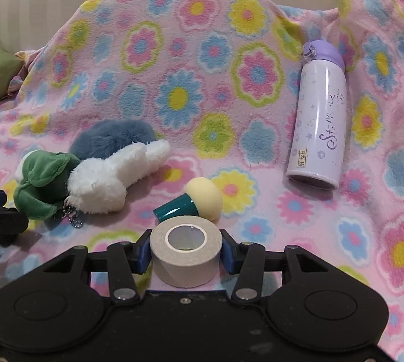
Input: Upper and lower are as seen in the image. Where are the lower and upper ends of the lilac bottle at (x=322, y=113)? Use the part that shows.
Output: (x=310, y=185) and (x=323, y=40)
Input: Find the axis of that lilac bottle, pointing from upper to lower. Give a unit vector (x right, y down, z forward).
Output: x=-0.30, y=0.95, z=-0.06
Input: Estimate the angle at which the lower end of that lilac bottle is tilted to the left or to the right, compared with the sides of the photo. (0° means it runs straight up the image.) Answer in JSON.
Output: {"direction": "left", "degrees": 5}
